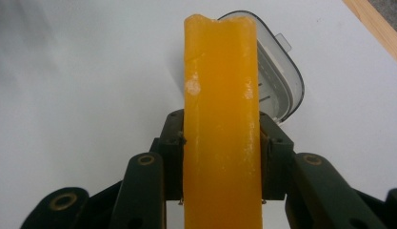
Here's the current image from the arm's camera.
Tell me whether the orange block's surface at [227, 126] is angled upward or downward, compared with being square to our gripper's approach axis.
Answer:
up
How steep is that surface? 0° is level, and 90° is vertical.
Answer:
10°
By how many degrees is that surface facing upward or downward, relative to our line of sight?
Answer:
3° up
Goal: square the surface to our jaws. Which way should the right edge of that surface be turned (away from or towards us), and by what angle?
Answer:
turn it 2° away from us
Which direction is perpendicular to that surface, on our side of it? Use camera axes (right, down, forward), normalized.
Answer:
x=-0.03, y=-0.12, z=-0.99
